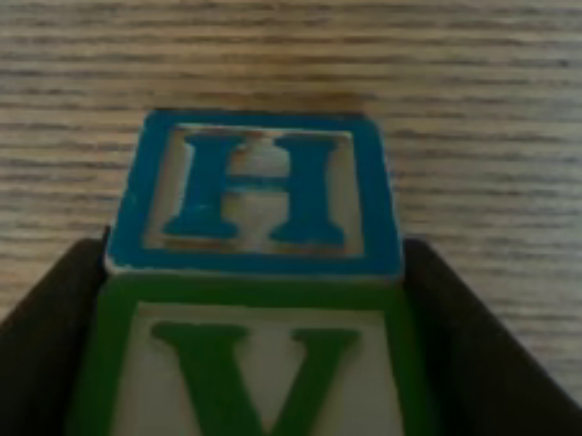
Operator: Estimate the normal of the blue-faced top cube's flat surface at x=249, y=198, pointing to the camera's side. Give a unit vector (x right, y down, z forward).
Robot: (0.04, -0.80, -0.60)
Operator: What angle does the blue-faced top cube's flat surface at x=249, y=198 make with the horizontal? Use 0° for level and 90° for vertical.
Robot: 89 degrees
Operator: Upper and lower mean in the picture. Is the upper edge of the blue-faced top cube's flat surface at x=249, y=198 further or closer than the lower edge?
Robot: further
